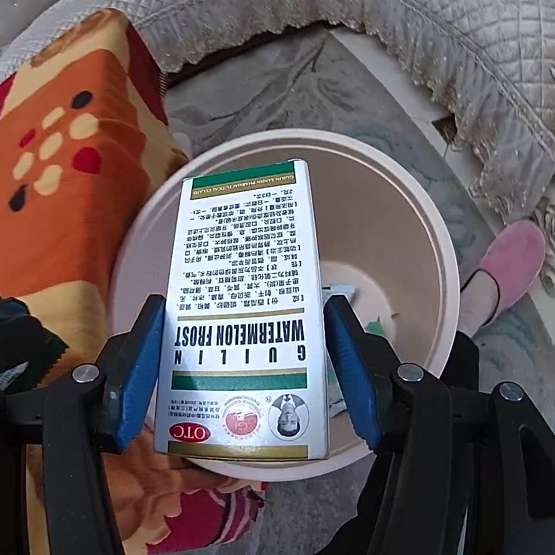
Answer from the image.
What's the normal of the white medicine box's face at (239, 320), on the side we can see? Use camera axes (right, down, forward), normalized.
x=-0.16, y=-0.37, z=-0.91

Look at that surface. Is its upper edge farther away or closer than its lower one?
Farther away

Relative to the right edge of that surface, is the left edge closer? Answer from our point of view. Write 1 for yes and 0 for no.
0

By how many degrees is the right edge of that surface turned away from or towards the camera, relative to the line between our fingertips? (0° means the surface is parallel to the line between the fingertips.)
Towards the camera by 15°

